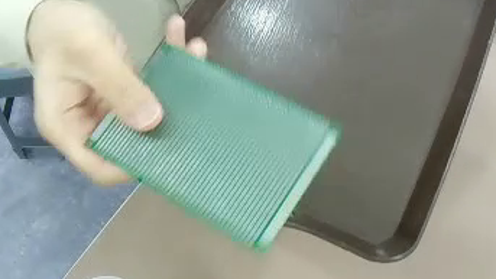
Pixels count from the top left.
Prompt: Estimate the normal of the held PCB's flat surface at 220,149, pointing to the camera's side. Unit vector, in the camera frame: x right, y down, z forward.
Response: x=-0.06, y=-0.36, z=-0.93

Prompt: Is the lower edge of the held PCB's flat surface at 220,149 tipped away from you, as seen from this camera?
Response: no

